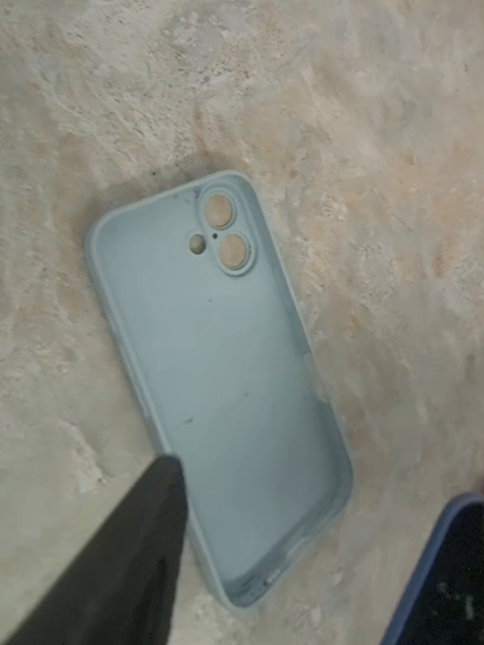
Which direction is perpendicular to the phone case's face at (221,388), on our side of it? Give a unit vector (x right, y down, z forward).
[0.54, -0.01, -0.84]

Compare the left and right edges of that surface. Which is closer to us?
The left edge.

